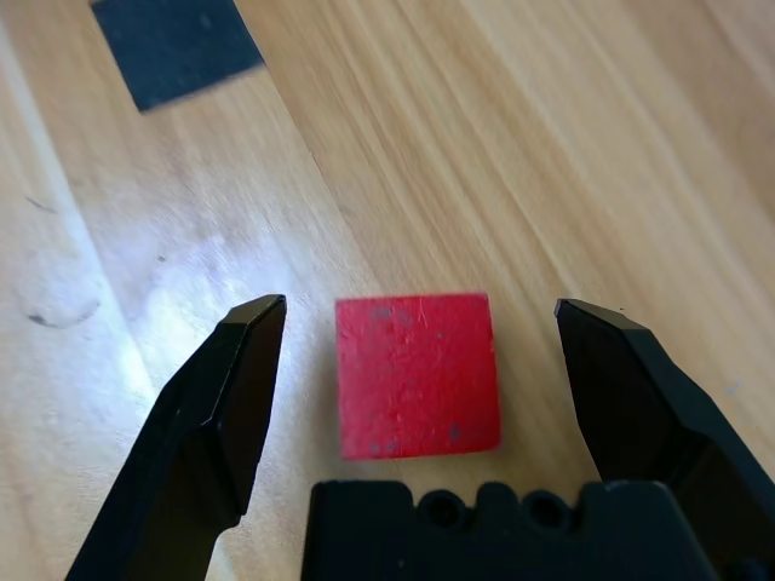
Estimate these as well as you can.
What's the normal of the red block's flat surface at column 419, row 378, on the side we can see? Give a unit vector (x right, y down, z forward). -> x=0.05, y=-0.22, z=-0.97
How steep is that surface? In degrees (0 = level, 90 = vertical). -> 1°
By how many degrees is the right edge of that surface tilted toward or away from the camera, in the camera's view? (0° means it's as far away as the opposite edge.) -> 6° away
